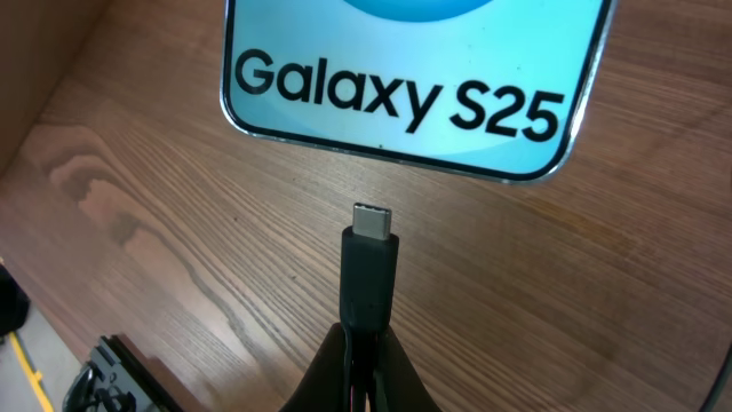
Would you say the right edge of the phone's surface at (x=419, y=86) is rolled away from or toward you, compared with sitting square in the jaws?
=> toward
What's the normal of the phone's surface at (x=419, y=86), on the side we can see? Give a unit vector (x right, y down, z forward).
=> (-0.19, 0.16, -0.97)
